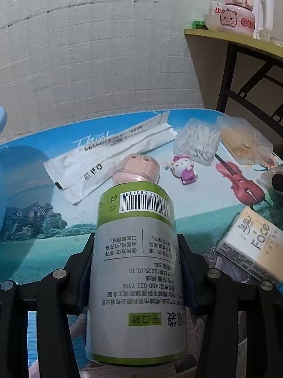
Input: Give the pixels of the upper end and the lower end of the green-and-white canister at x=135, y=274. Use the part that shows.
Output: x=135, y=181 and x=136, y=365
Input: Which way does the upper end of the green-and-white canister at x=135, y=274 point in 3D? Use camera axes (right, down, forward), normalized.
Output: (-0.03, -0.76, 0.65)
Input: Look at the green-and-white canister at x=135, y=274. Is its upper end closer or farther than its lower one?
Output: farther
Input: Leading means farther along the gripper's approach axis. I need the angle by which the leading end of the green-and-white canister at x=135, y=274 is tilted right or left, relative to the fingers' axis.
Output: 0 degrees
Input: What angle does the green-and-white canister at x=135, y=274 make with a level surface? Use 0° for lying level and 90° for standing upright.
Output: 3 degrees
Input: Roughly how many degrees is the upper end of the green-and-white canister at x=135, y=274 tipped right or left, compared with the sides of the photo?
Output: 0 degrees
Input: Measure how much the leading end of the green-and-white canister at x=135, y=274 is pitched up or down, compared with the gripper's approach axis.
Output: 35 degrees up
